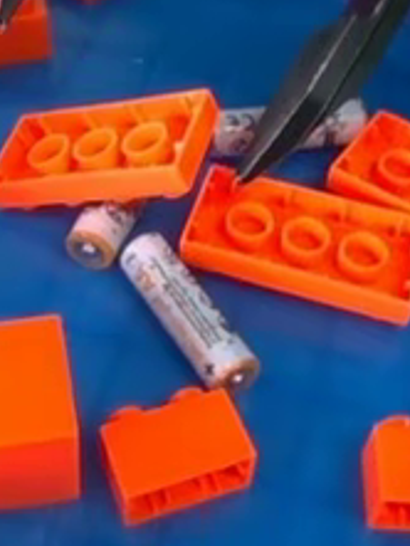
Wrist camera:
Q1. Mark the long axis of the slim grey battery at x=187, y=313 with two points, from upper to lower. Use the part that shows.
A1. x=132, y=240 and x=243, y=388

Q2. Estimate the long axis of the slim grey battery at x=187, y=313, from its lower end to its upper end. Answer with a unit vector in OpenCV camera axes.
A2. [-0.54, -0.68, 0.49]

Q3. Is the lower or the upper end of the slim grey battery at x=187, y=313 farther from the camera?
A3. the upper end

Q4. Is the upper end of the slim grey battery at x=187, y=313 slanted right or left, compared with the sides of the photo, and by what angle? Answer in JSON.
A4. {"direction": "left", "degrees": 37}

